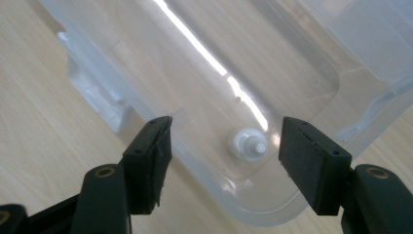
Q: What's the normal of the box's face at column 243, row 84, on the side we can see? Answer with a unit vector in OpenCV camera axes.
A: x=0.02, y=-0.07, z=-1.00
